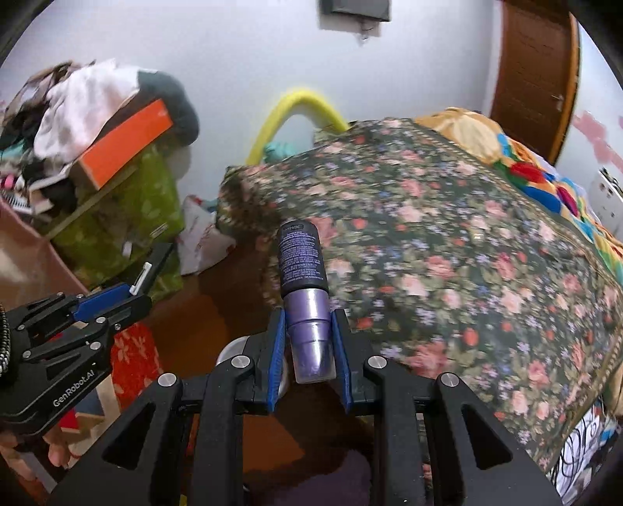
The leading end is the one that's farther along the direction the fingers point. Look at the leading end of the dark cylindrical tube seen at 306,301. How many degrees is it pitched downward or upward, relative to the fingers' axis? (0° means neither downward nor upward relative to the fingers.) 44 degrees up.
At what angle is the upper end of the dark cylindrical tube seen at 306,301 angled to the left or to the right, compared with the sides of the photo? 7 degrees left.
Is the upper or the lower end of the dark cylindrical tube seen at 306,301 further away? Upper.
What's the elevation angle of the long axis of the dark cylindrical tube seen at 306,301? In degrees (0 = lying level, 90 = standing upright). 8 degrees.
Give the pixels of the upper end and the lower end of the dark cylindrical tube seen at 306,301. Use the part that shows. 296,220 and 317,381
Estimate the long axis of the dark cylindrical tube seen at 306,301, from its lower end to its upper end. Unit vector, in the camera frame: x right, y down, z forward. [-0.13, -0.84, 0.53]
